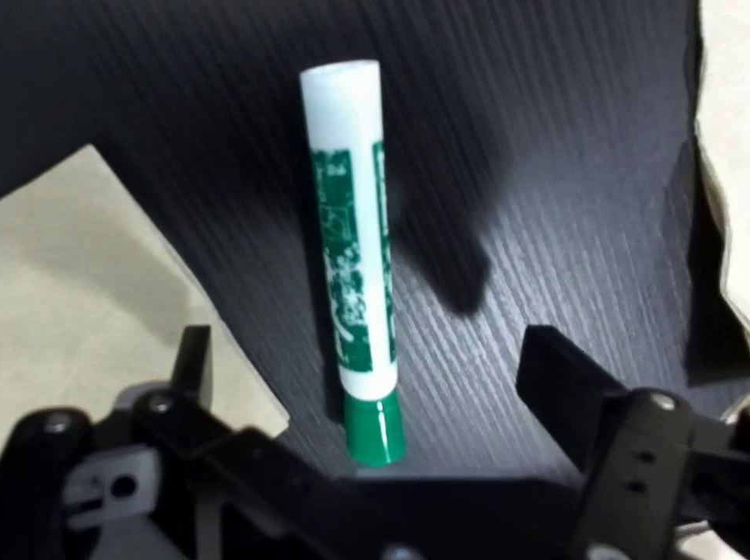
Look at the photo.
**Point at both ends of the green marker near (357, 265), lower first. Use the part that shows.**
(378, 467) and (337, 62)

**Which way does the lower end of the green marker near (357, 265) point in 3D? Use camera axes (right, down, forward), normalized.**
(0.08, 0.88, 0.47)

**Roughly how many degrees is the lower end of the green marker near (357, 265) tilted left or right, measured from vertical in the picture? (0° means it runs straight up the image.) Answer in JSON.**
{"direction": "right", "degrees": 6}

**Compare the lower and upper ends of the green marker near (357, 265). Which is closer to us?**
Upper

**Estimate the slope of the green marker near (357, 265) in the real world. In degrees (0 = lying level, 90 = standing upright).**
3°

